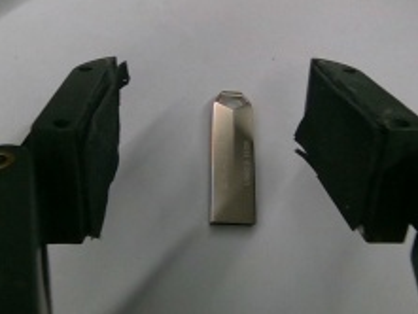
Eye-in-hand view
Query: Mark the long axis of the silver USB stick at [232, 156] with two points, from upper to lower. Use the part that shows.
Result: [231, 91] and [232, 224]
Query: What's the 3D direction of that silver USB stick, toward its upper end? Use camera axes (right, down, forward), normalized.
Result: (0.02, -0.95, 0.31)
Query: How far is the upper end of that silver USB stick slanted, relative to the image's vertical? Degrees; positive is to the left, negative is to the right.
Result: 0
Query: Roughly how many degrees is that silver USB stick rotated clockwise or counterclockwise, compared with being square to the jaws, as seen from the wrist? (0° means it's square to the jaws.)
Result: 3 deg CW
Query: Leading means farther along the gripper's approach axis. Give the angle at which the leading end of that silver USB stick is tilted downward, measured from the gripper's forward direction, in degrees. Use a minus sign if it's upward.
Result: -46
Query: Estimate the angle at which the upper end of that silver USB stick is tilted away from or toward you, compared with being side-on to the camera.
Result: 18 deg away
